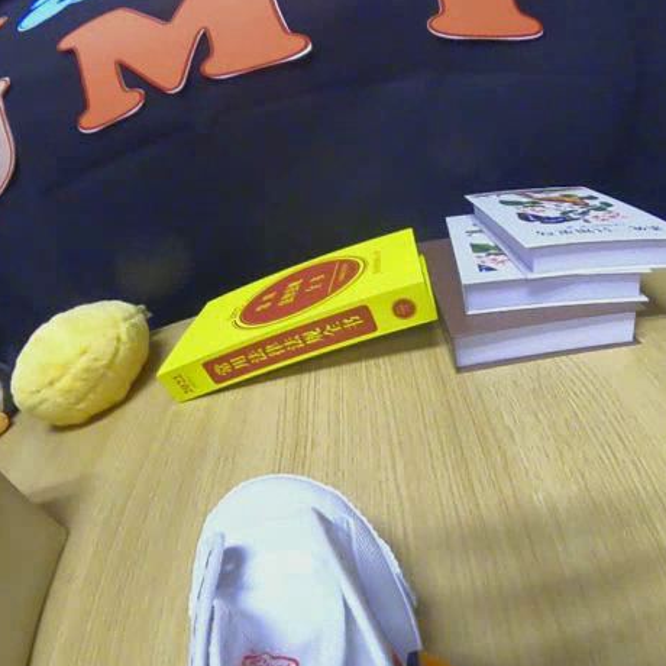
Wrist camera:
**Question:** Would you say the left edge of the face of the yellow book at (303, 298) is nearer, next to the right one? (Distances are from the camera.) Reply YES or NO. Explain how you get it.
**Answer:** Normal (right, down, forward): x=-0.41, y=-0.80, z=-0.44
Result: NO

